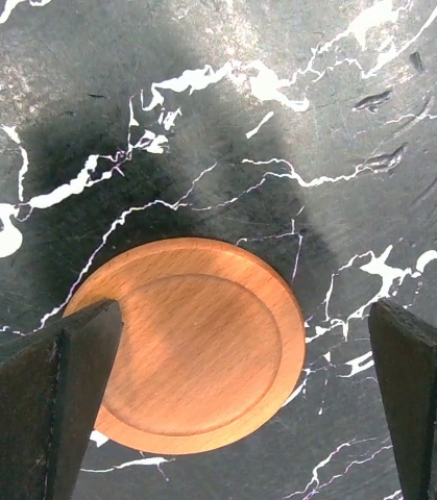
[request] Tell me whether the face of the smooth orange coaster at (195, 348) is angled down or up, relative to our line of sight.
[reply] down
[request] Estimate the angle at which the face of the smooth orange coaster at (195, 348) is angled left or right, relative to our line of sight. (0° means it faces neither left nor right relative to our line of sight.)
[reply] 2° right
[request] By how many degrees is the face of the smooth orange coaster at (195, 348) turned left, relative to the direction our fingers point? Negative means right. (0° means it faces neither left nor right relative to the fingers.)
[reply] -10
